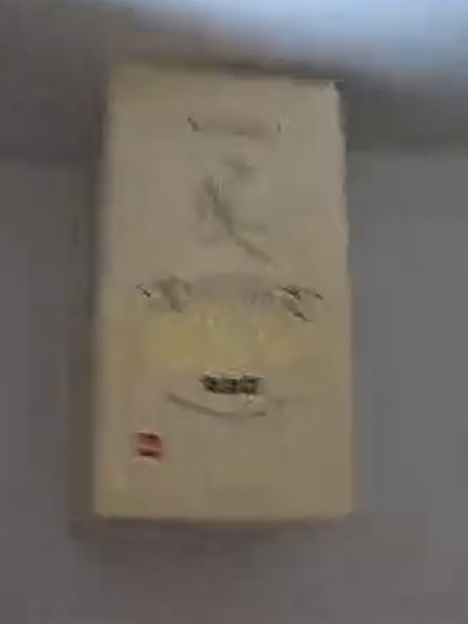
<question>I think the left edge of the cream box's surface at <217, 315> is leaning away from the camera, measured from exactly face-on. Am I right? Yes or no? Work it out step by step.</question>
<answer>Normal (right, down, forward): (0.20, -0.25, -0.95)
Result: No.</answer>
